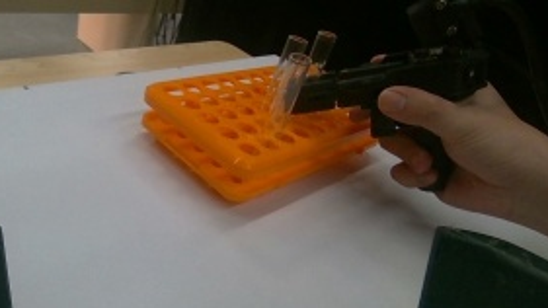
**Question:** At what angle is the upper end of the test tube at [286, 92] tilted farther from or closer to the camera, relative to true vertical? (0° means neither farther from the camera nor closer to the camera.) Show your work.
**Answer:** Ends: upper [300, 52]; lower [272, 129]
Axis, lower to upper (right, down, forward): [0.30, -0.82, -0.48]
Up: [0.35, -0.82, -0.46]
Result: Closer by 2°

